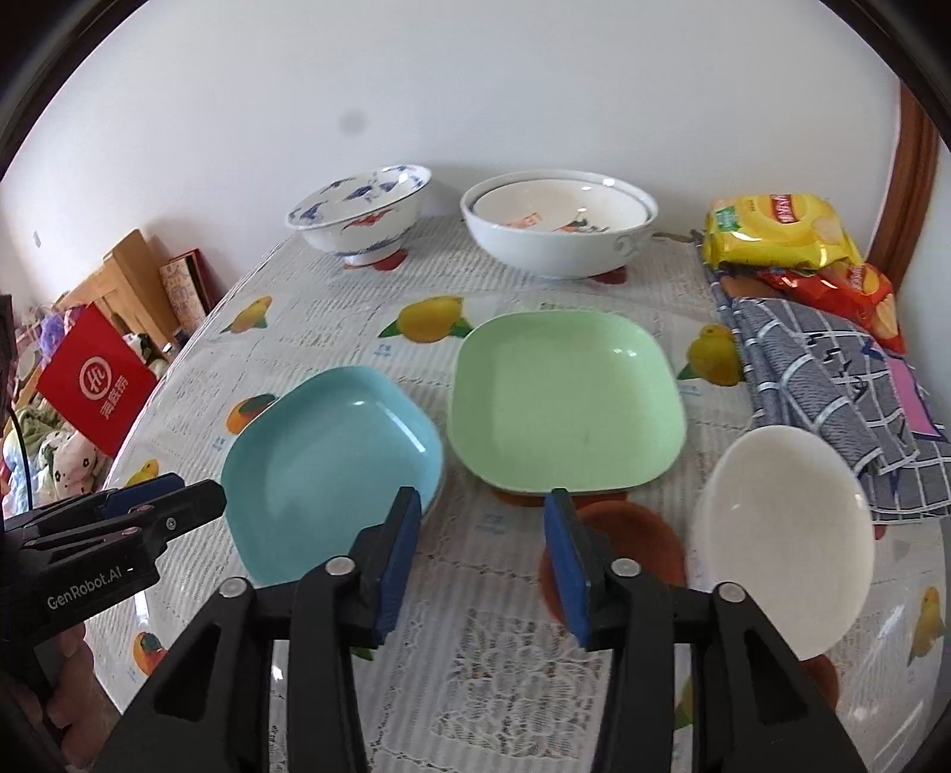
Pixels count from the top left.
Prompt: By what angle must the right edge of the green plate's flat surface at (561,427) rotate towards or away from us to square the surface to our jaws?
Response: Turn it 6 deg away from us

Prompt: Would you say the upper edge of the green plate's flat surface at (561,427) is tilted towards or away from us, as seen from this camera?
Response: Away from us

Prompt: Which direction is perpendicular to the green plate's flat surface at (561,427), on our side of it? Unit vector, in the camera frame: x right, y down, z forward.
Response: [-0.12, -0.64, -0.76]

